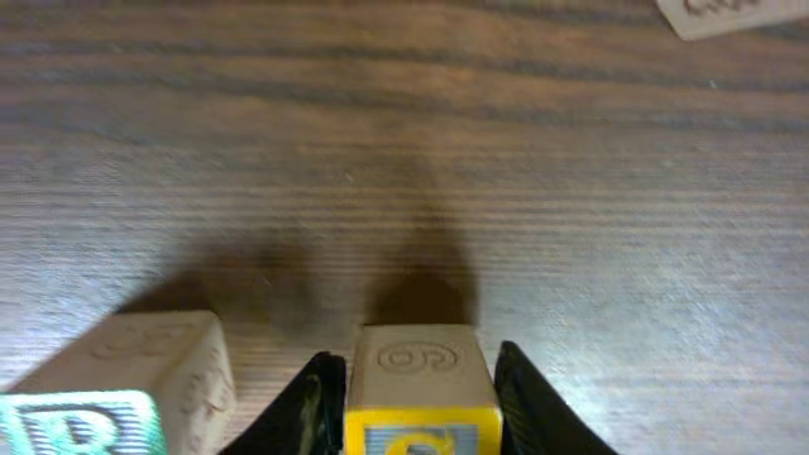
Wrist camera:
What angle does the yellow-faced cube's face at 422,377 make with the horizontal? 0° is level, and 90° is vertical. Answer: 89 degrees.
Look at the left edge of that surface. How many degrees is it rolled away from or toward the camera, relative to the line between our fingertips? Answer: 1 degree away from the camera.
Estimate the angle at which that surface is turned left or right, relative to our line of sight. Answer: 1 degree right.
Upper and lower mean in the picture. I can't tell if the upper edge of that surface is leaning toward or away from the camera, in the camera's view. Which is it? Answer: Away from the camera.
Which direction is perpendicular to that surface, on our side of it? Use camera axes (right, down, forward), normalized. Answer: (-0.01, -0.96, -0.29)
